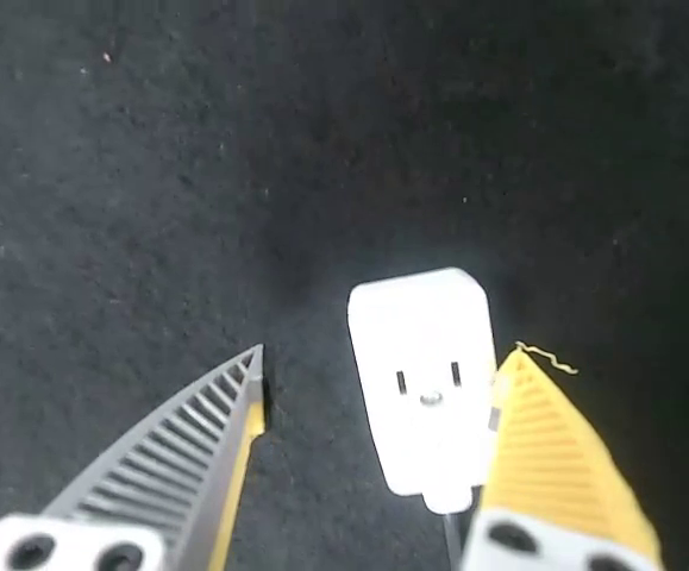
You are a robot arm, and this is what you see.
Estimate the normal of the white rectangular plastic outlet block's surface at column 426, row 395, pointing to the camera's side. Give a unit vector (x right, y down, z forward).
[0.04, 0.22, -0.97]
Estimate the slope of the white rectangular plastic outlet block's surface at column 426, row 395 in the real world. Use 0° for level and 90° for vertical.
4°
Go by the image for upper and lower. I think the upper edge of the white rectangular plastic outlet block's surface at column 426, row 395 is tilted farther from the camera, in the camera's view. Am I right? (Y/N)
N
